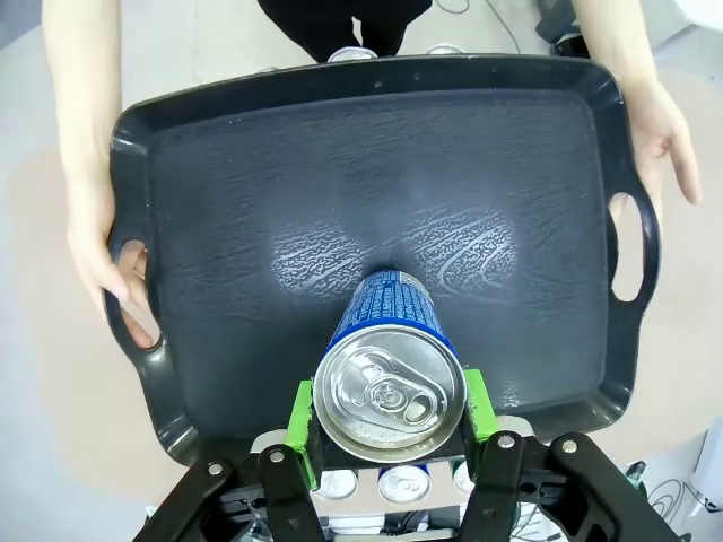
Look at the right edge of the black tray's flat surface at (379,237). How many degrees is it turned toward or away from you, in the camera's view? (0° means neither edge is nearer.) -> 0°.
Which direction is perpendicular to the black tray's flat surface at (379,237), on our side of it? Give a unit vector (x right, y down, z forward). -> x=-0.03, y=0.16, z=-0.99
